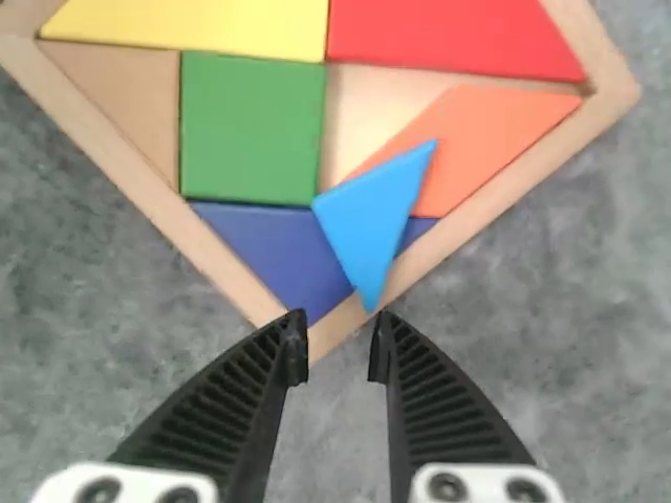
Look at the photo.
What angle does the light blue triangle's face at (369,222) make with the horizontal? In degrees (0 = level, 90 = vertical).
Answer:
4°.
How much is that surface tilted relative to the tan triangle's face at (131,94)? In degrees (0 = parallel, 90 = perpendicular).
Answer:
4°.
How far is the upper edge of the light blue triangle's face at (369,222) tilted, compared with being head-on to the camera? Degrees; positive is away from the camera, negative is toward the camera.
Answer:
-12
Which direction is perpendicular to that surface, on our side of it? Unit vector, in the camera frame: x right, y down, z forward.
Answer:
[-0.04, 0.26, -0.97]
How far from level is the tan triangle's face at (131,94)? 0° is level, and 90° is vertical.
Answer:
1°.
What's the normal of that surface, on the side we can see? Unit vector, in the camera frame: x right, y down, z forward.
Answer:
[0.02, 0.27, -0.96]
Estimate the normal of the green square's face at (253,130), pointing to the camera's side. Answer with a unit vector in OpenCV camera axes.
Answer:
[0.04, 0.26, -0.96]
